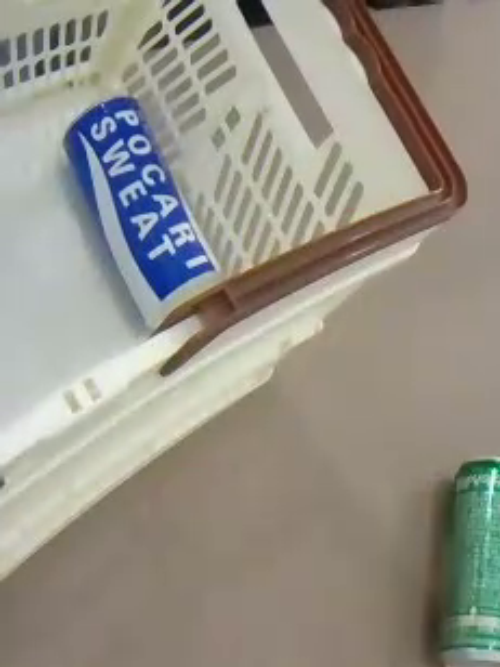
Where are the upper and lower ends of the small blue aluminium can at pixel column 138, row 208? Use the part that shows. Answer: column 94, row 106 and column 188, row 309
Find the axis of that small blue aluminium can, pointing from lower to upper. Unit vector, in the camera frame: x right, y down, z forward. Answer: x=-0.51, y=-0.84, z=0.18
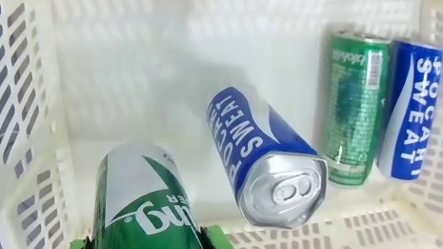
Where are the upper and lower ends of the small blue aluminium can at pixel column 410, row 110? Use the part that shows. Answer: column 419, row 41 and column 395, row 178
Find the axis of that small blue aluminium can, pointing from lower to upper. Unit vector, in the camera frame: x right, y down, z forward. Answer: x=0.04, y=-0.95, z=-0.32
